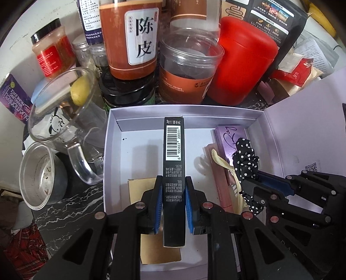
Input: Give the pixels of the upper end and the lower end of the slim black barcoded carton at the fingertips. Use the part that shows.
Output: 175,117 and 172,247
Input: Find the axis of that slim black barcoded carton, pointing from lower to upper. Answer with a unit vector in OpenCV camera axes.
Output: [0.02, -0.96, 0.28]
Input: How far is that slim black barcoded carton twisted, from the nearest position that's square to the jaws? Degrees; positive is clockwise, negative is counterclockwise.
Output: 1
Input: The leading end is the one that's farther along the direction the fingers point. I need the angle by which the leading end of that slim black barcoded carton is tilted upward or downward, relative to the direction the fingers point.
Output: 61° upward
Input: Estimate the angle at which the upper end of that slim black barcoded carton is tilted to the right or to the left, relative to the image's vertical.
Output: 1° to the right
